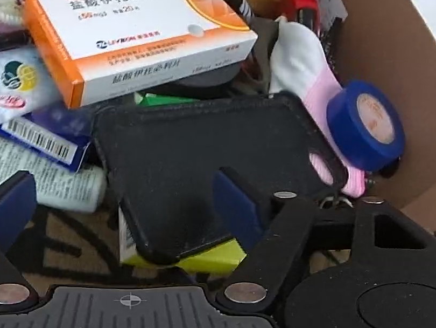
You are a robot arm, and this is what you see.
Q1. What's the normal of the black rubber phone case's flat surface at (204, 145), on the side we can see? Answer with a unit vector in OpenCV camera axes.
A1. (0.50, -0.54, -0.68)

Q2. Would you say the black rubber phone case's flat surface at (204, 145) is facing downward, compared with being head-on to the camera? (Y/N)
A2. N

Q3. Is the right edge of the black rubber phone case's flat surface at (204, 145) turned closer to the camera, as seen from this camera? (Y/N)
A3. N

